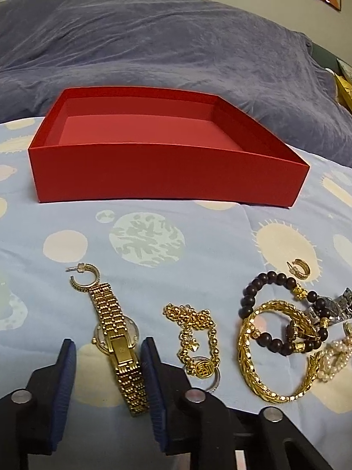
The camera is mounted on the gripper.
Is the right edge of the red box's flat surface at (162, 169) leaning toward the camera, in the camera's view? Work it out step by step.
Normal (right, down, forward): [0.20, 0.69, -0.69]
Result: No.
